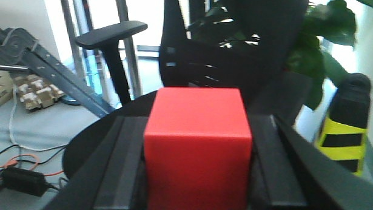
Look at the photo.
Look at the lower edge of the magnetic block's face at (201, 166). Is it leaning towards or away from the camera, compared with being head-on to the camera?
away
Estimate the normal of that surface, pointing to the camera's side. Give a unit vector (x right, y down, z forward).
x=-0.03, y=0.52, z=-0.85
